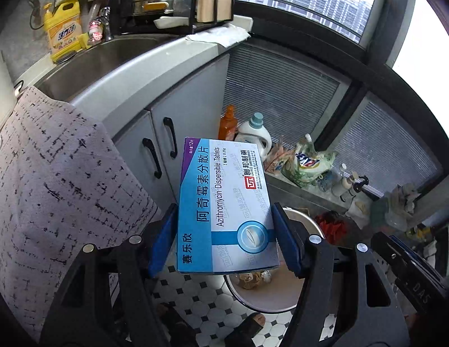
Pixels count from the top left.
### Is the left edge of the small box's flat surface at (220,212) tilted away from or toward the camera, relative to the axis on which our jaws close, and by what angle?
Toward the camera by 11°.

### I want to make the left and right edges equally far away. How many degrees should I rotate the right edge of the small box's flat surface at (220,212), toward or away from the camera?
Turn it toward the camera by 12°.

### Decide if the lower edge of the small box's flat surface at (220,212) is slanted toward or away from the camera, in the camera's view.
Toward the camera.

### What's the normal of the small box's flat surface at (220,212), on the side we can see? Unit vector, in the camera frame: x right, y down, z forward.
(0.21, -0.54, -0.81)

